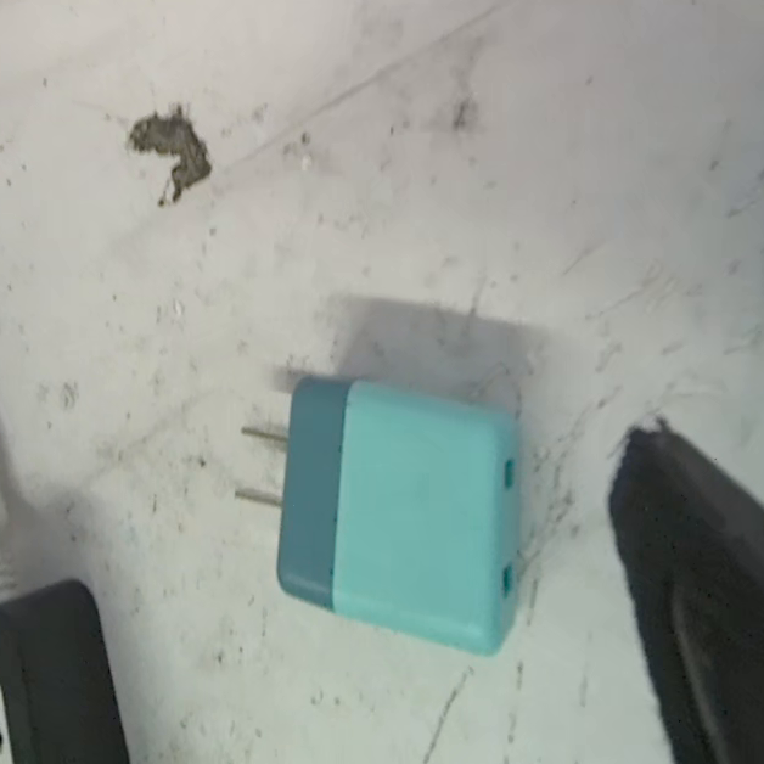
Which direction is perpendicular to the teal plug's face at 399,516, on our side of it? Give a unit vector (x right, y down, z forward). (-0.28, 0.06, -0.96)
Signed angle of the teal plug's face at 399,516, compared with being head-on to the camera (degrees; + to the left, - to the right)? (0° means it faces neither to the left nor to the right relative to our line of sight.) 16
